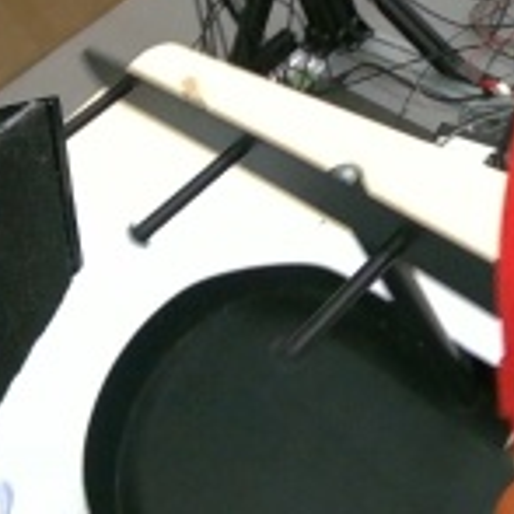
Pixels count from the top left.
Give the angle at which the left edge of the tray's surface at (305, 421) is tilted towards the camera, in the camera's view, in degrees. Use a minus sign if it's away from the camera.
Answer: -21
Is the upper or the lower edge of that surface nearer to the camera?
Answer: The lower edge.
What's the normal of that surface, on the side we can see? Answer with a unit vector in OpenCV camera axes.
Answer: (-0.38, -0.53, -0.76)
